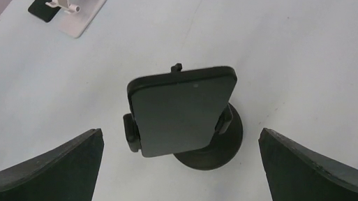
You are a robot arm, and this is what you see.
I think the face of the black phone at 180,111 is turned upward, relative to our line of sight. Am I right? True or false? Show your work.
Normal (right, down, forward): [0.20, 0.86, -0.47]
Result: False.
